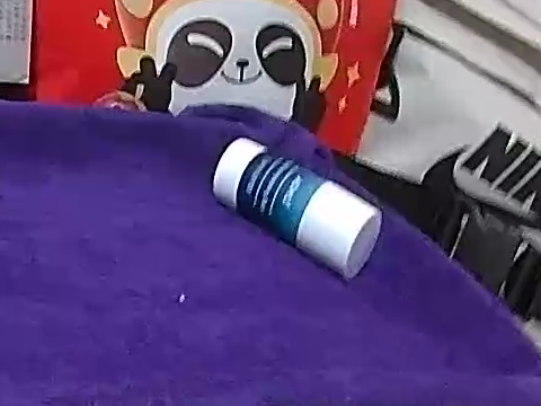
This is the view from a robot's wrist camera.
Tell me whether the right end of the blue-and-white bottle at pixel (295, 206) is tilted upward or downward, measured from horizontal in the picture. Down.
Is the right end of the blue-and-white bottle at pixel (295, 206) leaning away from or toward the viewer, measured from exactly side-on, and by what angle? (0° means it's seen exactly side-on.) 21° toward.
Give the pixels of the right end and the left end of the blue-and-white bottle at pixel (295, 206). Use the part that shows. (371, 253) and (217, 163)
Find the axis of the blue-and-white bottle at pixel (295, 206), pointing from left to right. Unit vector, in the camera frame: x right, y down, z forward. x=0.82, y=0.42, z=-0.38
